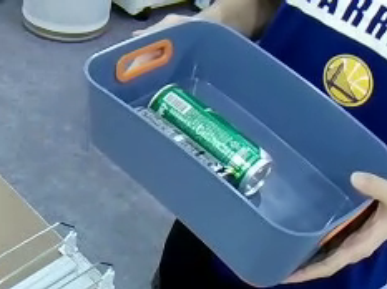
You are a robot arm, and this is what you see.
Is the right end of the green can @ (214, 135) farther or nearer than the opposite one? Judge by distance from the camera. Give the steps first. Ends: right (267, 181); left (159, 92)
Axis, left to right (right, down, forward): [0.68, 0.59, -0.43]
Result: Nearer.
